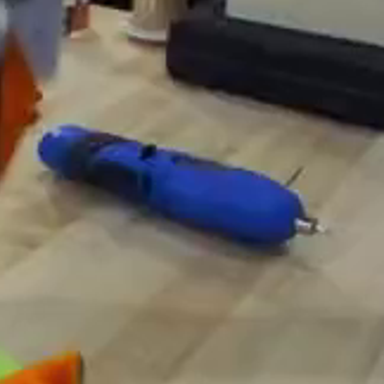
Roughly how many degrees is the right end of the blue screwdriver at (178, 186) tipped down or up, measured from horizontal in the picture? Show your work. Ends: right (320, 232); left (39, 141)
Result: down by 18°
